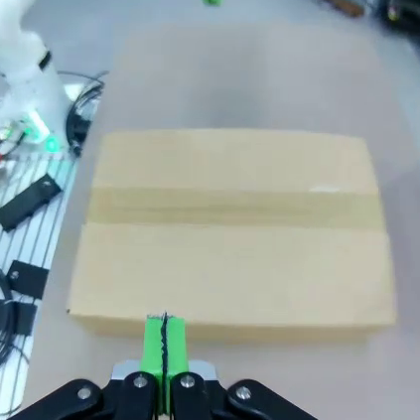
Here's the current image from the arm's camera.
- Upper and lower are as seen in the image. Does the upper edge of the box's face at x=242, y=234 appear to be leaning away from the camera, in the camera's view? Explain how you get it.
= Normal (right, down, forward): (-0.01, -0.52, -0.85)
Result: Yep.
